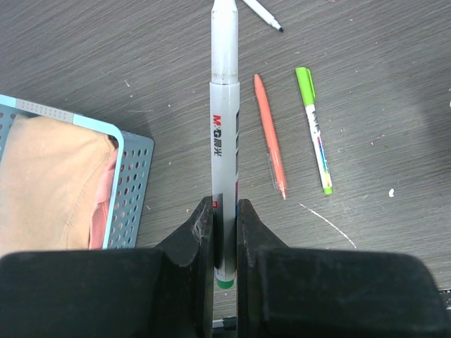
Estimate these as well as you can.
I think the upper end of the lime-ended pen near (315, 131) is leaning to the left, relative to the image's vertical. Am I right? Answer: Yes
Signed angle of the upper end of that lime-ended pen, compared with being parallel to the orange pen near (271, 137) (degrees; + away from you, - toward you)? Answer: 1
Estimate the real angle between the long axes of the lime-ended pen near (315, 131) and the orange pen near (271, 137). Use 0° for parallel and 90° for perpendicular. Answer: 1 degree
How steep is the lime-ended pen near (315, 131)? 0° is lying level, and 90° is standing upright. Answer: 0 degrees
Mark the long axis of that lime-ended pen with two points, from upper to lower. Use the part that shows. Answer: (301, 66) and (328, 194)
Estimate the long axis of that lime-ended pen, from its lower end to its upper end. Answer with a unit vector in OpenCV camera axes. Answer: (-0.23, -0.97, -0.05)
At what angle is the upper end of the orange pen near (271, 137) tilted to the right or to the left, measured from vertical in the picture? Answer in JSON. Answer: {"direction": "left", "degrees": 13}
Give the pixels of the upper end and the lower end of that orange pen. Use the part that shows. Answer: (256, 74) and (285, 199)
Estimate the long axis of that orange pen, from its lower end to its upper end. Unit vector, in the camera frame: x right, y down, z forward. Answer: (-0.23, -0.97, -0.06)
